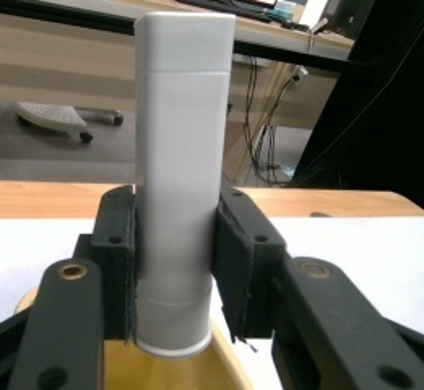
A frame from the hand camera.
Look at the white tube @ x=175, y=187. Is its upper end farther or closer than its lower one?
closer
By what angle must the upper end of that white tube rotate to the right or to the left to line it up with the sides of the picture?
turn it 2° left
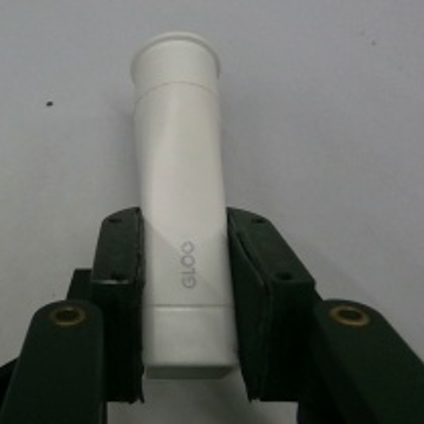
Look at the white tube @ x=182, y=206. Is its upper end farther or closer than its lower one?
farther
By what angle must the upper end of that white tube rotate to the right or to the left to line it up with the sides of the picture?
turn it 4° right
